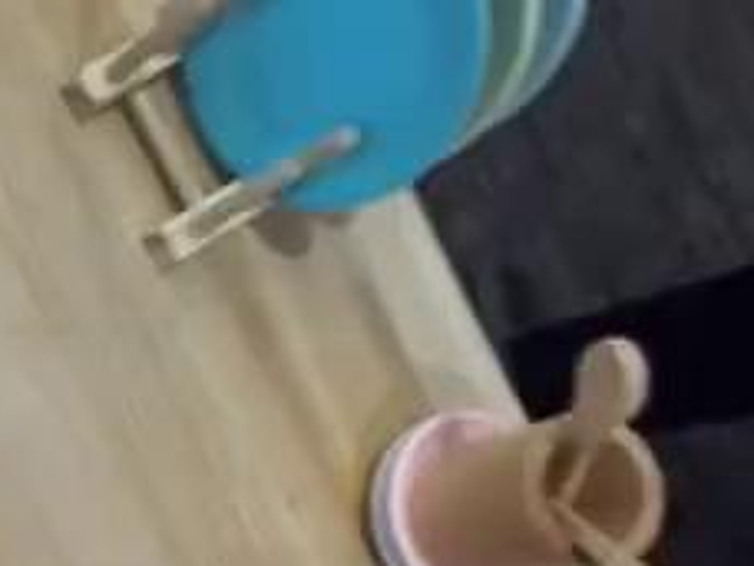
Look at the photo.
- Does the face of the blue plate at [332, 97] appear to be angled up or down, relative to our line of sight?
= Down
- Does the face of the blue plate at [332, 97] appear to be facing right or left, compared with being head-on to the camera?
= Left
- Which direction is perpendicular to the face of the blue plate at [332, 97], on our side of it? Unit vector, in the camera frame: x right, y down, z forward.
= (-0.48, 0.38, -0.79)
